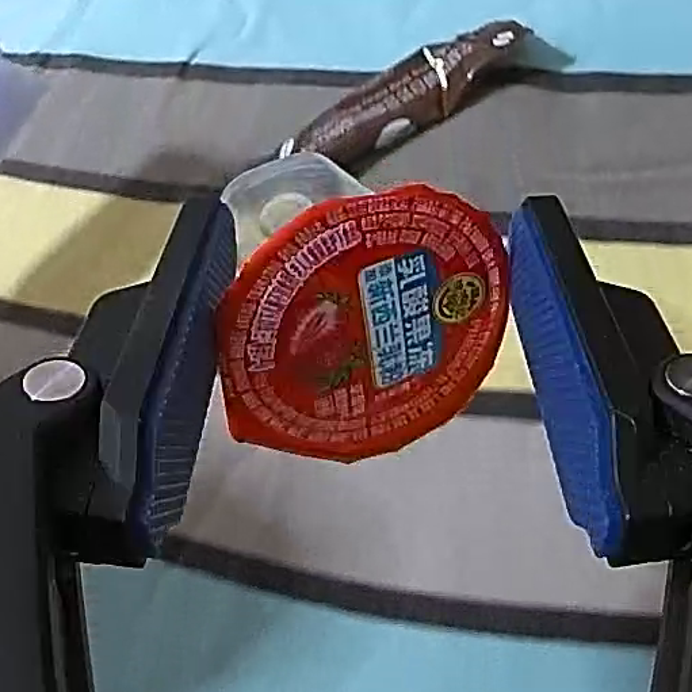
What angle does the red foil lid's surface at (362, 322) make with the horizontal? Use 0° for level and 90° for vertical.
59 degrees.

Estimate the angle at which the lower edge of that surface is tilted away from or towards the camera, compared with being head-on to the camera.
Away from the camera by 23 degrees.

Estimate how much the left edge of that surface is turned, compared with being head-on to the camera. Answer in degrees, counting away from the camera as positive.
-21

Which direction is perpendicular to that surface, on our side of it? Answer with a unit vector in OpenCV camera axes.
[0.32, 0.40, -0.86]

